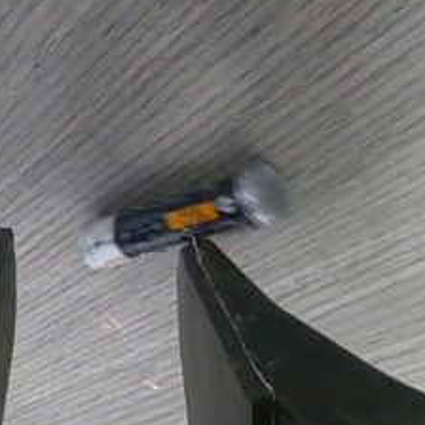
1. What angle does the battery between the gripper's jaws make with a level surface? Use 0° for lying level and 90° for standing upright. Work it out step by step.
Ends: right x=287, y=189; left x=81, y=248
Axis, left to right (right, down, forward): x=0.81, y=-0.24, z=-0.54
Up: x=-0.26, y=0.68, z=-0.68
Result: 0 degrees
